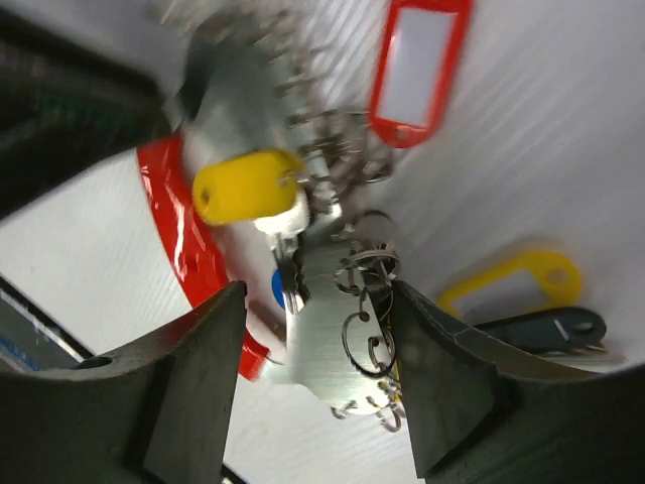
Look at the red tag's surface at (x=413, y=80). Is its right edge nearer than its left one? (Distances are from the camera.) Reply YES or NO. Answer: YES
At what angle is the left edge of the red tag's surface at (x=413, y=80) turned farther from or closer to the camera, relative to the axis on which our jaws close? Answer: 22° farther
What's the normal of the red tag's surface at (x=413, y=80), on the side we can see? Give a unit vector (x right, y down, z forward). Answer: [-0.36, 0.45, -0.81]
